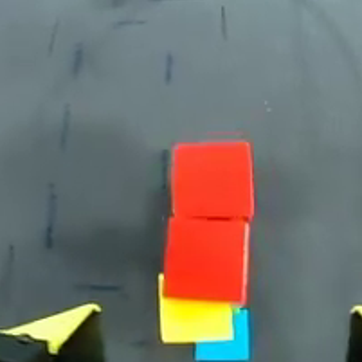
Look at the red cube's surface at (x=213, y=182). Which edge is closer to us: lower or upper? The lower edge
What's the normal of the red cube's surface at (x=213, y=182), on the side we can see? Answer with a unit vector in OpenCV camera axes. (-0.09, -0.36, -0.93)
